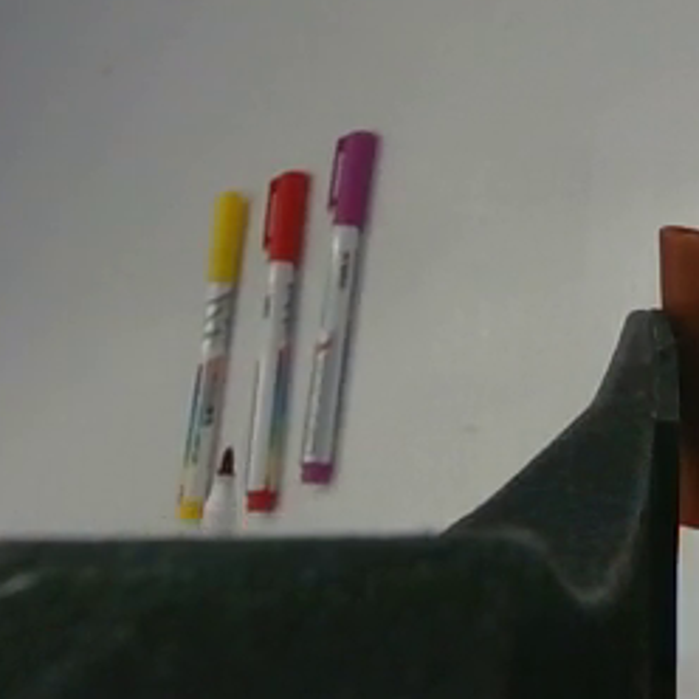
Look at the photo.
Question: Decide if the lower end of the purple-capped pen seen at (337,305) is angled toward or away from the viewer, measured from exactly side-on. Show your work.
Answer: Ends: lower (315,483); upper (359,131)
Axis, upper to lower (right, down, forward): [-0.10, 0.98, -0.19]
Result: Toward the viewer.

